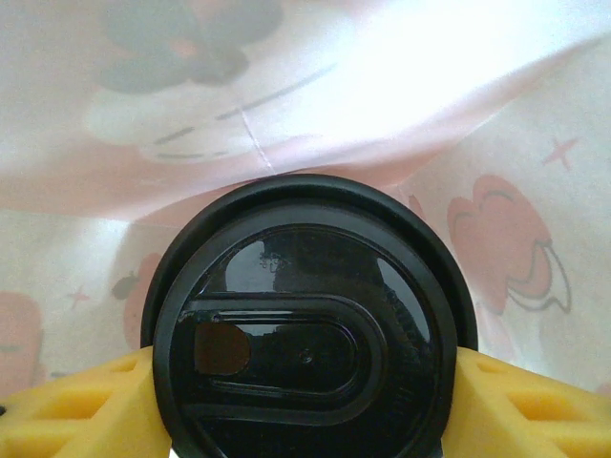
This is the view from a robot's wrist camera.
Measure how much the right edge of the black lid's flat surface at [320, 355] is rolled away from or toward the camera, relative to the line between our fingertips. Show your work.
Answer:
Normal (right, down, forward): x=0.01, y=-0.06, z=-1.00
Line between the fingertips: x=1.00, y=-0.02, z=-0.01
Result: Away from the camera by 2°
